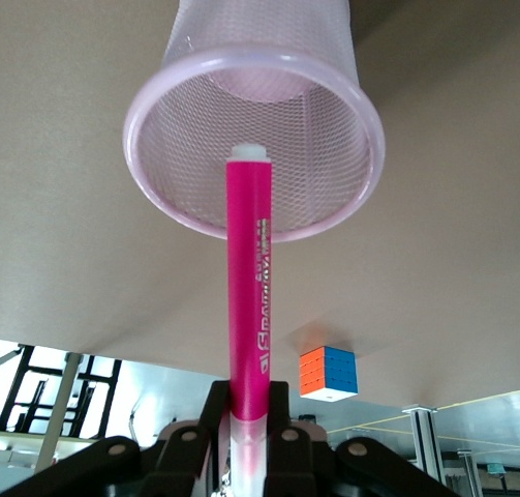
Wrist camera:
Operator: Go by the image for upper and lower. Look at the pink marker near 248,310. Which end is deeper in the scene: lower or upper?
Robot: Lower
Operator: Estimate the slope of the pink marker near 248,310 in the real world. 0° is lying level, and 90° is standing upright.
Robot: 42 deg
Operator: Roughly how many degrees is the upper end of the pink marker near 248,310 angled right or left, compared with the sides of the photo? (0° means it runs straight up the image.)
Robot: 0 deg
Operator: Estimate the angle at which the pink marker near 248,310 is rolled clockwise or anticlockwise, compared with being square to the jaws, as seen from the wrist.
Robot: 2 deg clockwise
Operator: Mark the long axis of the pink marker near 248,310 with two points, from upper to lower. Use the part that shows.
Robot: 248,144 and 249,496
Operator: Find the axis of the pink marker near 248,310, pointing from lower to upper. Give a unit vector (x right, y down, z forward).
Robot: x=0.01, y=-0.96, z=-0.27
